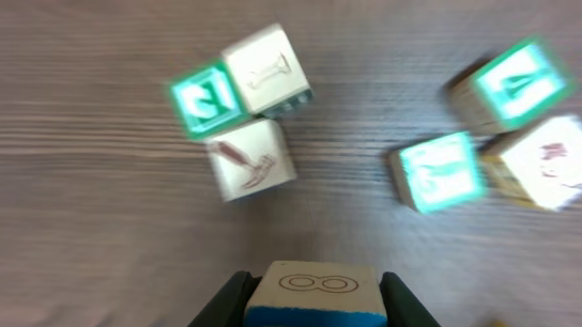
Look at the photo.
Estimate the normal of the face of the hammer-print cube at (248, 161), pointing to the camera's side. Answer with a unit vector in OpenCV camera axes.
(-0.11, -0.08, -0.99)
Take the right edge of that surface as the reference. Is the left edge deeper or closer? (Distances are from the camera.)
Deeper
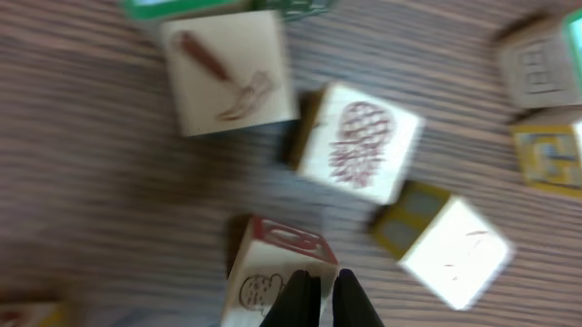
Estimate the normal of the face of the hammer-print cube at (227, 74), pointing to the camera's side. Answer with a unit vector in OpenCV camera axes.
(0.09, 0.10, -0.99)
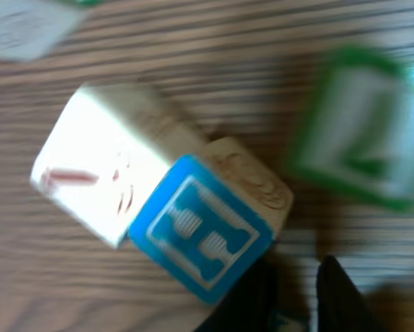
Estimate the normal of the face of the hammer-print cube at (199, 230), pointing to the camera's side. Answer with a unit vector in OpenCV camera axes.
(-0.36, 0.18, -0.92)
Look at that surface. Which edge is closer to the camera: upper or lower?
Upper
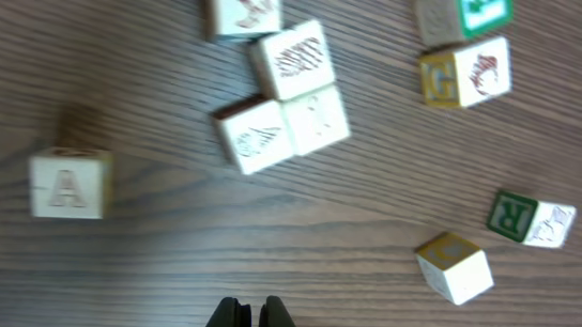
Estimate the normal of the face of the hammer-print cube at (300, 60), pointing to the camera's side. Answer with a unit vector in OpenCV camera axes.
(0.29, 0.18, -0.94)
